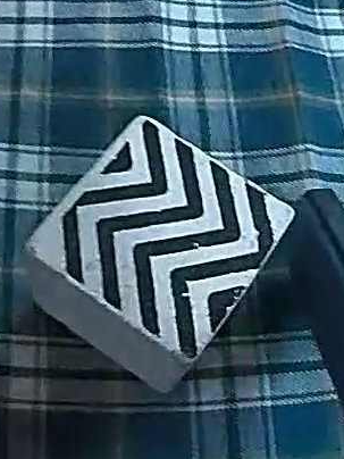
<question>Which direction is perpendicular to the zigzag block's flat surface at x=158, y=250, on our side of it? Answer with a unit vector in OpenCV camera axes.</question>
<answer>[0.14, -0.36, -0.92]</answer>
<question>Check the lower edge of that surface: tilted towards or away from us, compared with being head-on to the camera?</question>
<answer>Towards</answer>
